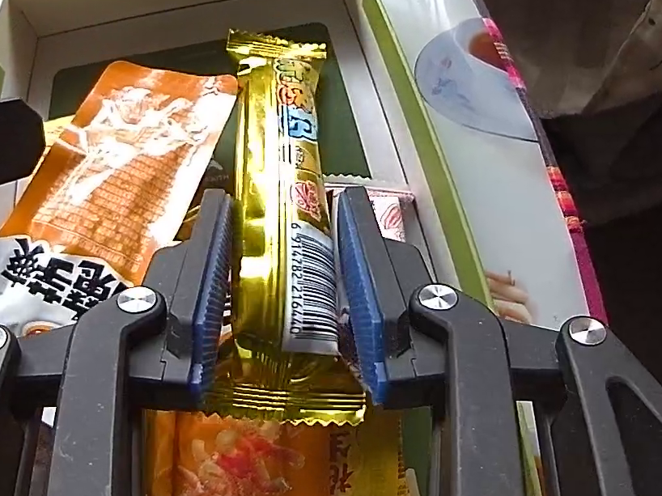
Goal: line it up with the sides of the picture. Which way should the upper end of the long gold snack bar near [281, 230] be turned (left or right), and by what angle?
Turn it 2° right
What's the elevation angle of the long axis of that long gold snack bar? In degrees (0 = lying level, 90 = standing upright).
11°
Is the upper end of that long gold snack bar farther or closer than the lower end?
Farther
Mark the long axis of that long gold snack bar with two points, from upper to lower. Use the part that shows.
[275, 30] and [287, 428]
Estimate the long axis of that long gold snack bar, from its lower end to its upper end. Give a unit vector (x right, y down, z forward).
x=-0.09, y=-0.88, z=0.47
